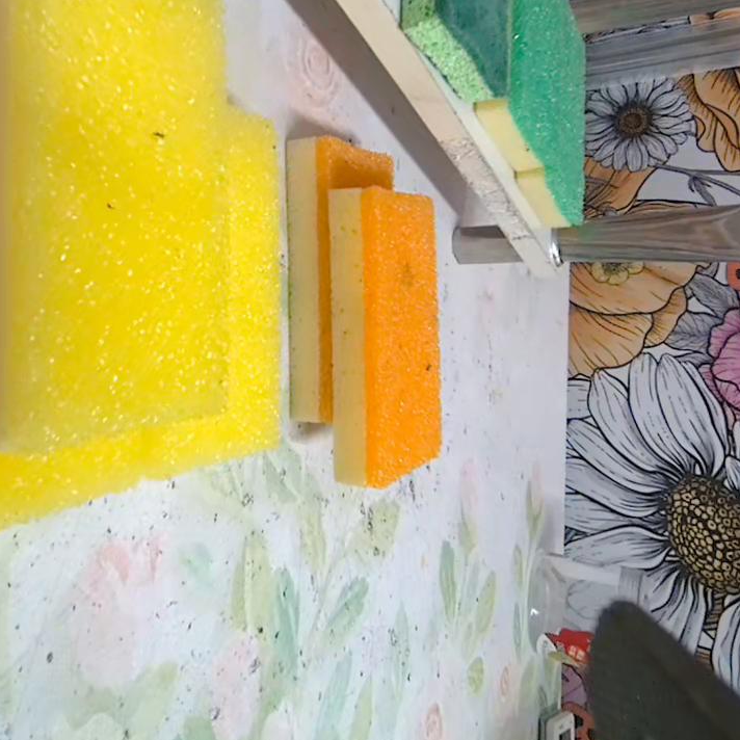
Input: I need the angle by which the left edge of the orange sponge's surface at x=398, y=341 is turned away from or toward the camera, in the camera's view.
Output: toward the camera by 65°
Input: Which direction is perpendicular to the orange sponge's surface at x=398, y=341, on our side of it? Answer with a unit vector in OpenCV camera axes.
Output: [0.89, 0.04, -0.45]
